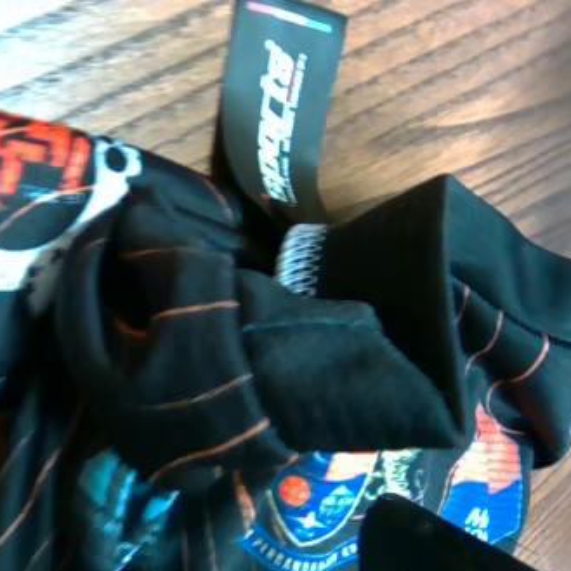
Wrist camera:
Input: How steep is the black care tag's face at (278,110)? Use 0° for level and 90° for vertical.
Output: 5°
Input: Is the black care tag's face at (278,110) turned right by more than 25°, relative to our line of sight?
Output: yes
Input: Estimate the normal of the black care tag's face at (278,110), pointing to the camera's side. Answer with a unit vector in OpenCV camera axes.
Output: x=0.65, y=0.21, z=-0.73
